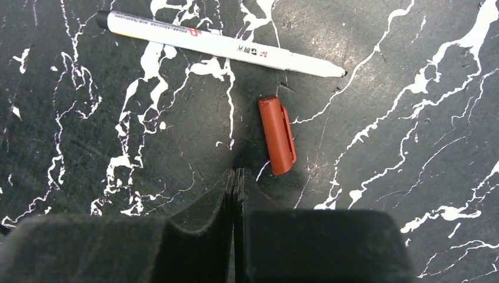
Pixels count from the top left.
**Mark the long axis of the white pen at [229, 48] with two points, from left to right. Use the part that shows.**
[96, 18] and [345, 74]

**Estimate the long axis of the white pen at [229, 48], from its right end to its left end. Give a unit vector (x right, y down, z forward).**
x=-0.97, y=-0.23, z=0.01

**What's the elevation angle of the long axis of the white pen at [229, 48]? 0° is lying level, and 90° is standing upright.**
2°.

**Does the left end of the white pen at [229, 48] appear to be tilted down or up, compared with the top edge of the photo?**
Up.

